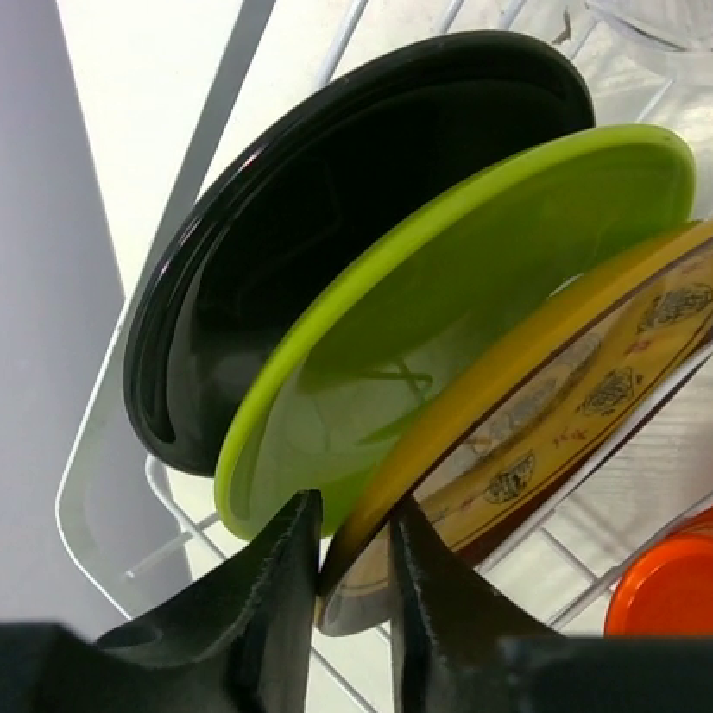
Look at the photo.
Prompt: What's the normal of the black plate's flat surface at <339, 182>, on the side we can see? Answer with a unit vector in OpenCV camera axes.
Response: (0.41, 0.65, -0.65)

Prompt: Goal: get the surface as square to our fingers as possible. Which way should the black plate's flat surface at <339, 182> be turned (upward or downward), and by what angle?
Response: Turn it upward by 3°.

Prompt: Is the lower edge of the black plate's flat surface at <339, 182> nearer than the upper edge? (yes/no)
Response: No.

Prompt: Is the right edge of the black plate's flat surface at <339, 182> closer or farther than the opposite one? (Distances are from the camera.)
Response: Farther.

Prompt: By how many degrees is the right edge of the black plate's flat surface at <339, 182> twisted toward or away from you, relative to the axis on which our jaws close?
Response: Away from me by 26°.

